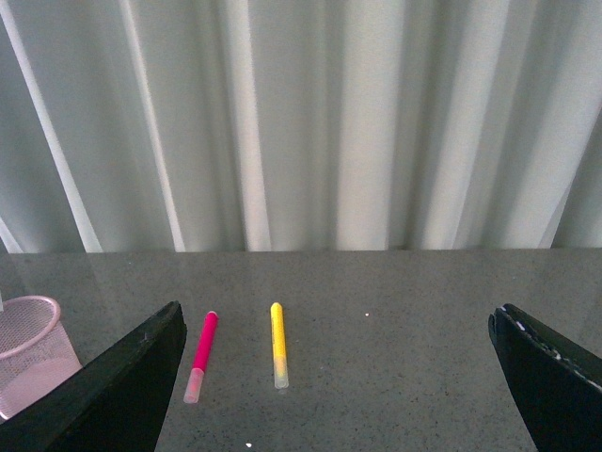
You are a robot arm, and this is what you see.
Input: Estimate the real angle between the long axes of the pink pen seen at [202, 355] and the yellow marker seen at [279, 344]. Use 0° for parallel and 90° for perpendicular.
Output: 5 deg
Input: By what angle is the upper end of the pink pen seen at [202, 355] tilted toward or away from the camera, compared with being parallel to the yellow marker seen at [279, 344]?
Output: 1 deg toward
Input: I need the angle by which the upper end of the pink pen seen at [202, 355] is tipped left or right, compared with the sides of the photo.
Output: 15 deg right
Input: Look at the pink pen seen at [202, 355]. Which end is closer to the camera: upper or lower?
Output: Lower
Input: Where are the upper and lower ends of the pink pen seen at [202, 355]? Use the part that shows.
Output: [213, 311] and [189, 403]
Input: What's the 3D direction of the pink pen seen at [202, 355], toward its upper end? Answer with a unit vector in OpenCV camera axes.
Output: [-0.01, -0.52, 0.86]
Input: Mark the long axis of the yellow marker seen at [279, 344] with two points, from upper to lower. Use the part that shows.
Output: [276, 302] and [281, 388]
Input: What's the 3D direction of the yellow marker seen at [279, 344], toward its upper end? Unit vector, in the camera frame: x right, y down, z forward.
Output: [-0.10, -0.53, 0.84]
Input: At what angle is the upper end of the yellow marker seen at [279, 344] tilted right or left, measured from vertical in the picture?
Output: 4 deg left
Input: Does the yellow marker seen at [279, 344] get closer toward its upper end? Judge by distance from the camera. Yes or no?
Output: No
